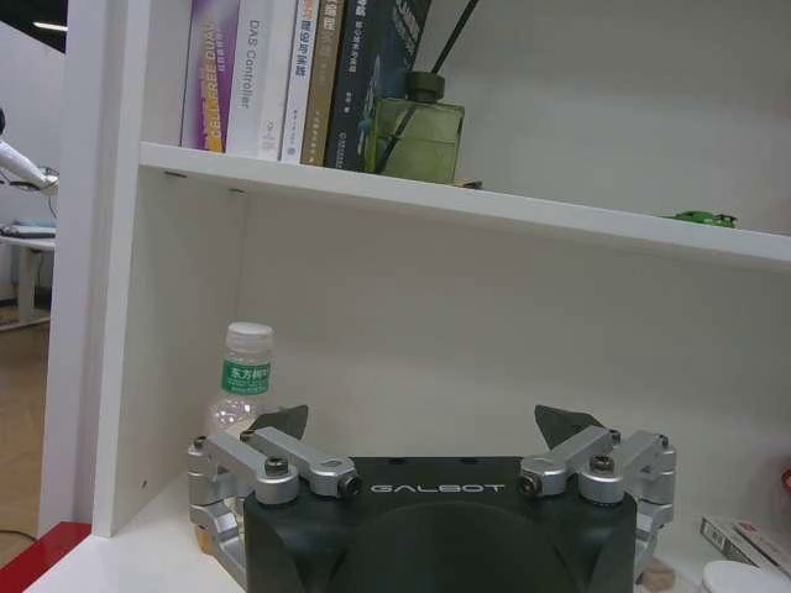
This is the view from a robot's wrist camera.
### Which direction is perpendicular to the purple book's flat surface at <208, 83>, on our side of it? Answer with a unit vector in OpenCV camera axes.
[-0.07, 0.12, -0.99]

